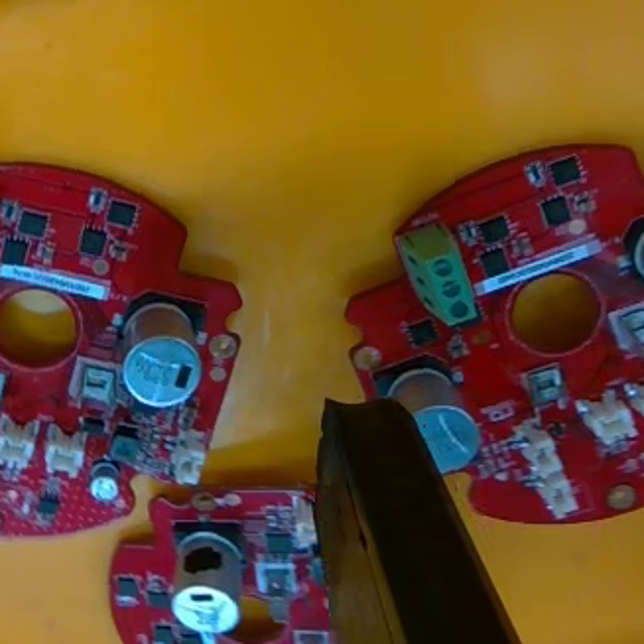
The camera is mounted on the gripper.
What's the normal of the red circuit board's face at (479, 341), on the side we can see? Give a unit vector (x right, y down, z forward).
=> [0.13, 0.47, -0.87]
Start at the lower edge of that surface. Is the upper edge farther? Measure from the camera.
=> No
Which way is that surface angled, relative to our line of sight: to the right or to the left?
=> Right
